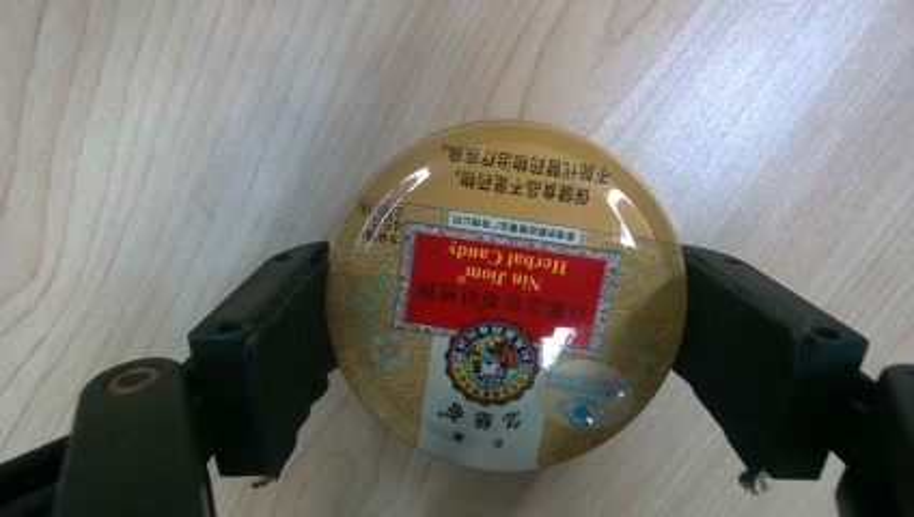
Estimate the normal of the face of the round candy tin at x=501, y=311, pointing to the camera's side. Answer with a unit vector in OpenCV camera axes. [-0.06, 0.16, -0.98]
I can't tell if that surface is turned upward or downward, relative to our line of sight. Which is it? down
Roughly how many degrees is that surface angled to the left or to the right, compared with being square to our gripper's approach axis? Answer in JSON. {"direction": "left", "degrees": 4}
